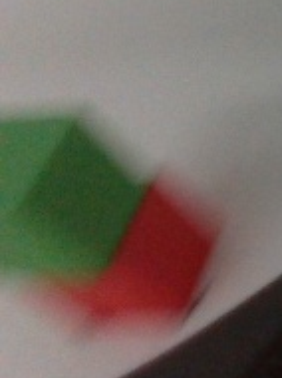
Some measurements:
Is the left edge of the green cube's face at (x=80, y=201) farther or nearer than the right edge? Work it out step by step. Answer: Normal (right, down, forward): [0.73, 0.01, -0.69]
Result: nearer
